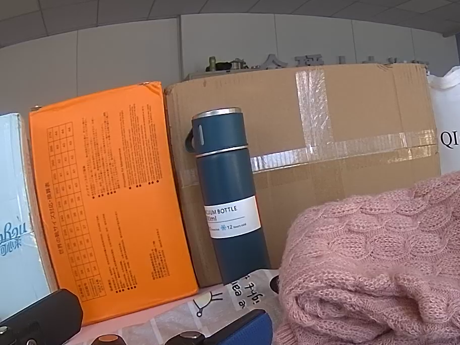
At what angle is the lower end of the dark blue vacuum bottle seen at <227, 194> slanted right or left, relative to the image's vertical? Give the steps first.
Ends: lower <245, 278>; upper <216, 109>
Result: 10° right

